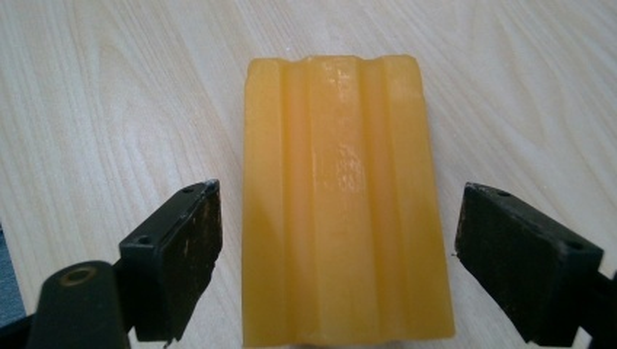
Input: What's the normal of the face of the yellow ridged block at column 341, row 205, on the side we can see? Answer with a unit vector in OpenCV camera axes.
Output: x=0.04, y=-0.22, z=-0.97
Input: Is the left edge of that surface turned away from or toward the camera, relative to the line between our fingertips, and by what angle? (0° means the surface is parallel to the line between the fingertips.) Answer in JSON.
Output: {"direction": "toward", "degrees": 2}
